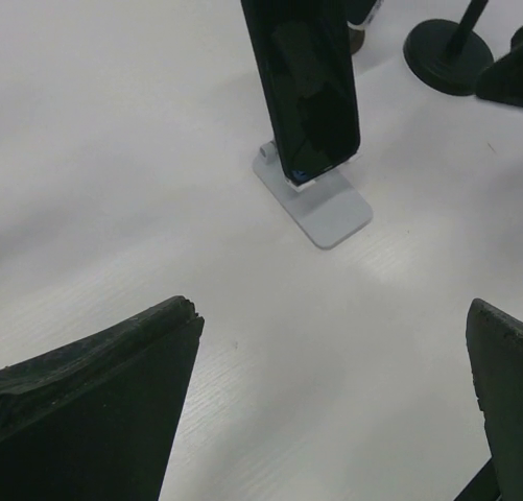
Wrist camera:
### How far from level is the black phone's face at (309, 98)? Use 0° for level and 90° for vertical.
58 deg

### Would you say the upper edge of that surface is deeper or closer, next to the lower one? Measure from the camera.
Closer

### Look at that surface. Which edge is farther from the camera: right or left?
Right

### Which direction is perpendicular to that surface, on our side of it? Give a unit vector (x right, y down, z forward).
x=0.53, y=0.42, z=-0.74

